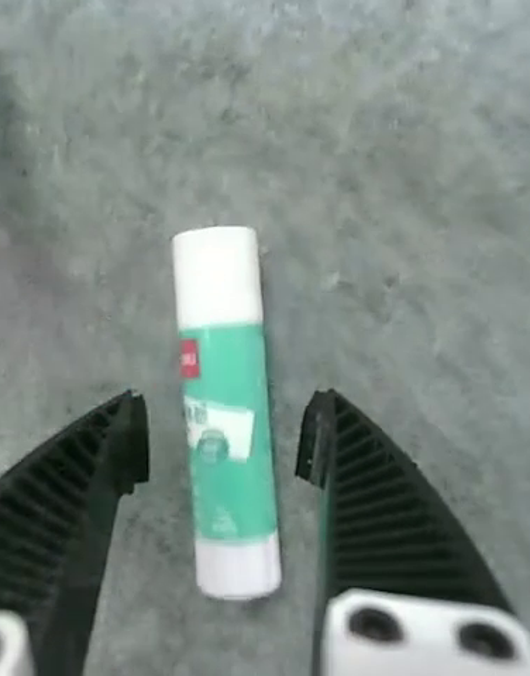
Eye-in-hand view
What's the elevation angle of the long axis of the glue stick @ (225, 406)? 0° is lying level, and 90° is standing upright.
2 degrees.
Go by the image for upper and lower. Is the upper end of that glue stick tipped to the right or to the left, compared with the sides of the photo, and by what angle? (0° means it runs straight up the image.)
Left by 6 degrees.
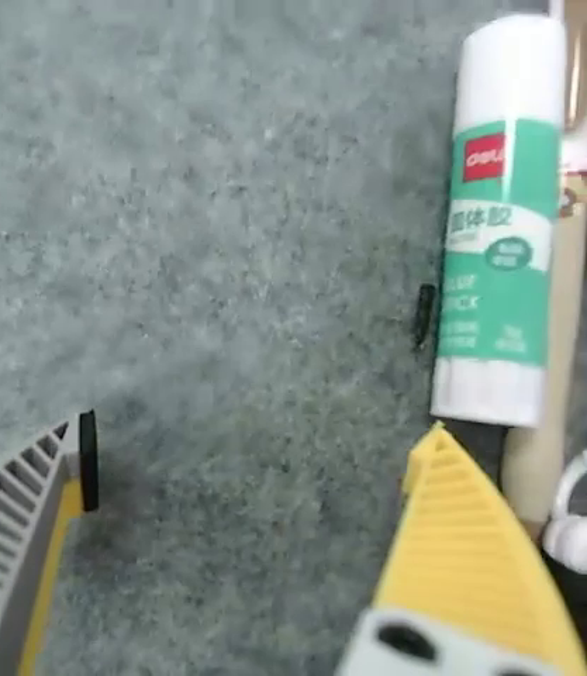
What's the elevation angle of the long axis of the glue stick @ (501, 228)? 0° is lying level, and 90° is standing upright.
0 degrees.
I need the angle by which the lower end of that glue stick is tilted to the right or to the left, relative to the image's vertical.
Left by 4 degrees.
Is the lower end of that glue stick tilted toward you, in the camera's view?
Yes.
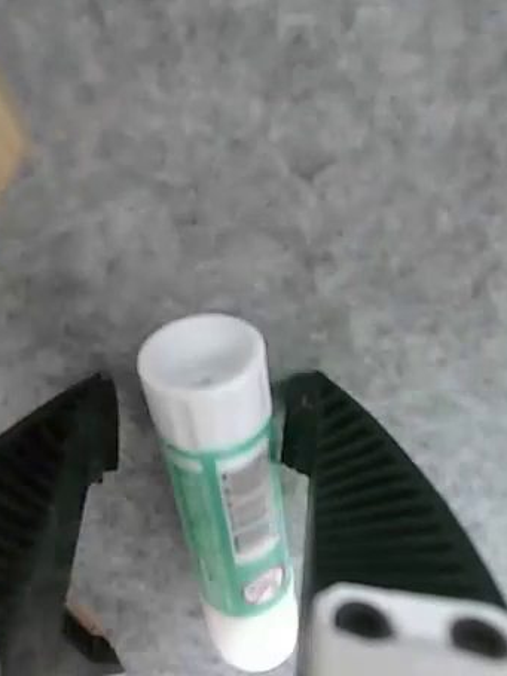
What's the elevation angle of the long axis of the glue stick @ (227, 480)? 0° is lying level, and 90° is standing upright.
3 degrees.
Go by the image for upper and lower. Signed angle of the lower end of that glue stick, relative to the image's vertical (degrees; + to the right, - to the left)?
10
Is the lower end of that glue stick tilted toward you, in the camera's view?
No.
